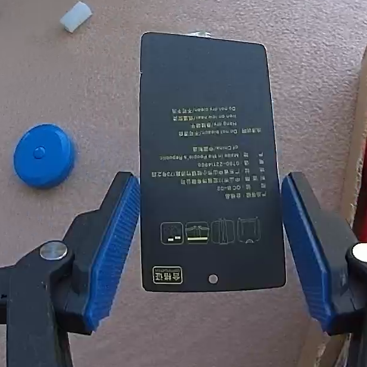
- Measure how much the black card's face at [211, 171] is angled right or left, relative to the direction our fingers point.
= Right by 1°.
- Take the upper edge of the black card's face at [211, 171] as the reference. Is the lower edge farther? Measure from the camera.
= No.
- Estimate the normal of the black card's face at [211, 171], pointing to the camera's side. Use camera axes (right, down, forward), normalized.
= x=-0.05, y=-0.17, z=-0.99
